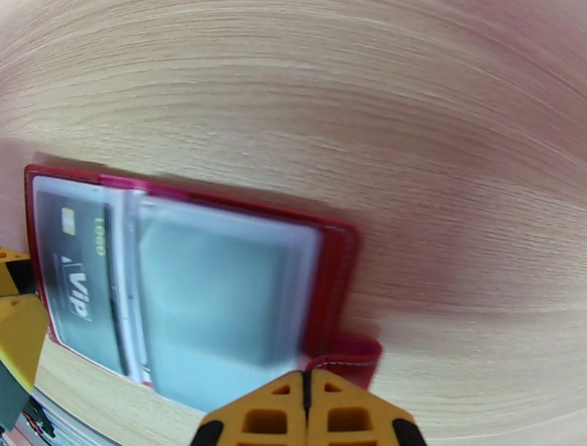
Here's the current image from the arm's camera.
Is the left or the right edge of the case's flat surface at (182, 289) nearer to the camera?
the right edge
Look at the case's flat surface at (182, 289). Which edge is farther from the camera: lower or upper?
the lower edge
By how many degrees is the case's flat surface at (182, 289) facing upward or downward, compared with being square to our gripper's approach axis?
upward by 13 deg
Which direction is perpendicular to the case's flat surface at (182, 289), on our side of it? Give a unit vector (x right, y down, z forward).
(-0.12, 0.22, -0.97)
